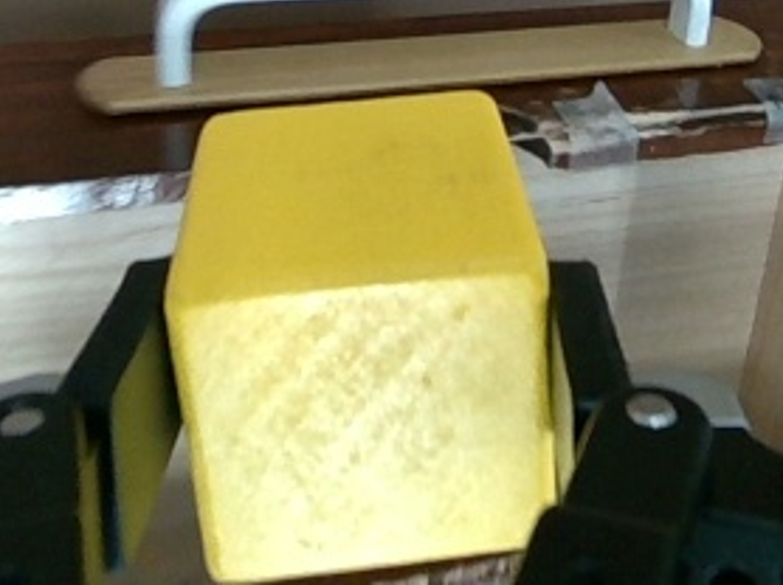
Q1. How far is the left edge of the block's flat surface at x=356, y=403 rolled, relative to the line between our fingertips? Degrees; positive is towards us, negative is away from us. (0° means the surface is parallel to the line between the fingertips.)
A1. 4

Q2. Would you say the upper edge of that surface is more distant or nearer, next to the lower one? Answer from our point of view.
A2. nearer

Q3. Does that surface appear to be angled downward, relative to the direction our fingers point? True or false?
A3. true

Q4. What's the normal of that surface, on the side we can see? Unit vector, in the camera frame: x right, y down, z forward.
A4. [0.04, 0.56, -0.83]

